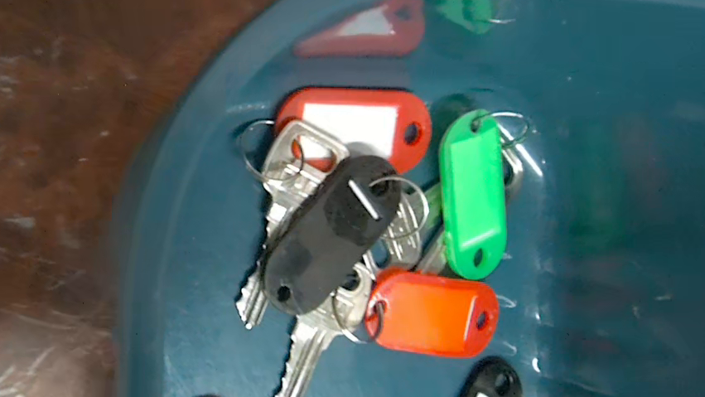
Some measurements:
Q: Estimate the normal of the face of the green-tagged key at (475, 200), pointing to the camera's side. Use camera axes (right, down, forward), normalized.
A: [0.53, 0.19, -0.83]
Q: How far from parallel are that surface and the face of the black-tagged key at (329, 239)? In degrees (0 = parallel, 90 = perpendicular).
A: 4°
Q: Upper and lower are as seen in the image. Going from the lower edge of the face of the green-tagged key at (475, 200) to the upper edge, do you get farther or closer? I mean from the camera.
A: closer
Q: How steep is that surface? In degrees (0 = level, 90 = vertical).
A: 6°
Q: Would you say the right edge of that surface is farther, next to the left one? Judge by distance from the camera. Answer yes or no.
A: yes
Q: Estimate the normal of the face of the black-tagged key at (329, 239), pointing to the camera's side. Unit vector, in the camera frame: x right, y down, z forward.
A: [0.52, 0.13, -0.85]
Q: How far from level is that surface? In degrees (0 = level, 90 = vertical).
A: 2°
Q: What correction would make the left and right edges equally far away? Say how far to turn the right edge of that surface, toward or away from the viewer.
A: turn it toward the viewer by 30°
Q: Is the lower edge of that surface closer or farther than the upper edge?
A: farther
